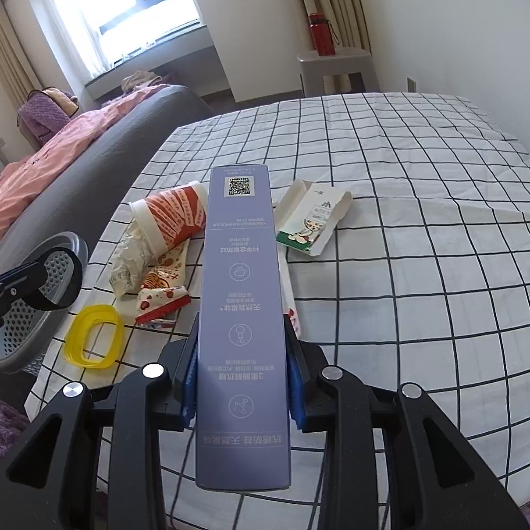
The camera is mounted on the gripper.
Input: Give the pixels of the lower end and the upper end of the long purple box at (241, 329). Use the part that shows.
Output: (244, 490) and (239, 165)
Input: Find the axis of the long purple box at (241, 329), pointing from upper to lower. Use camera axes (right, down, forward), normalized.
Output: [0.06, 0.87, -0.50]
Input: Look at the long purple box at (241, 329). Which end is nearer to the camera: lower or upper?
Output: the lower end
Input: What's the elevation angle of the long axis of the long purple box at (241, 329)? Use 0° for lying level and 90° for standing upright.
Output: 9 deg
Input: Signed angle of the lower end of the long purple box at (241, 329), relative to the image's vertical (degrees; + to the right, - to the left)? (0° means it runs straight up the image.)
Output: 1
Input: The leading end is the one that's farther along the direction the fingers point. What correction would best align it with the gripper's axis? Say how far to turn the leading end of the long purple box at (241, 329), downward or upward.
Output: turn it downward by 43 deg
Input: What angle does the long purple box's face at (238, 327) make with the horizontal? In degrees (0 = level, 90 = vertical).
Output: 17 deg
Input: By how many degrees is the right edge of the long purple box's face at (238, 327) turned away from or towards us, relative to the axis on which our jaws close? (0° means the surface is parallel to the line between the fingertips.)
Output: towards us by 2 deg
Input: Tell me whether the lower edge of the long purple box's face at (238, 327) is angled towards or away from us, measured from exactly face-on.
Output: towards us
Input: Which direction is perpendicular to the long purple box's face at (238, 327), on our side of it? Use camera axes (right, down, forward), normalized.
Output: [0.03, -0.50, -0.87]
